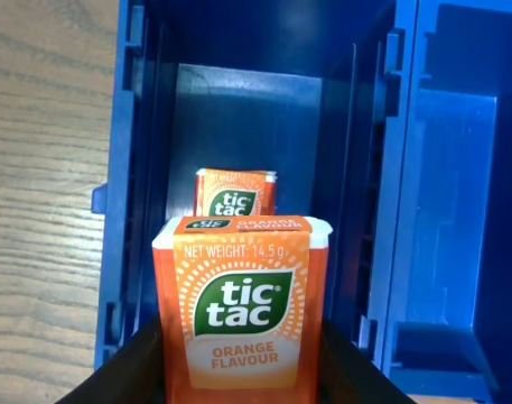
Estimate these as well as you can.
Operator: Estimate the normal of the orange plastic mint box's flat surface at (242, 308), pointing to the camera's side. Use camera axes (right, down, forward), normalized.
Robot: (0.03, 0.13, -0.99)
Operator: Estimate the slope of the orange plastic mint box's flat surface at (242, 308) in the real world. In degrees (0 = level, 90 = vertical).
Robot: 7 degrees
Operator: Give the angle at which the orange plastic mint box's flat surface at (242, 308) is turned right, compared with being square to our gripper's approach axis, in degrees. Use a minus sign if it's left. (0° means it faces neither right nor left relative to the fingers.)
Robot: 2
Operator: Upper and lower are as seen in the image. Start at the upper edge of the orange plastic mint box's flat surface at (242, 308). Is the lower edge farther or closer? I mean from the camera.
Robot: Farther
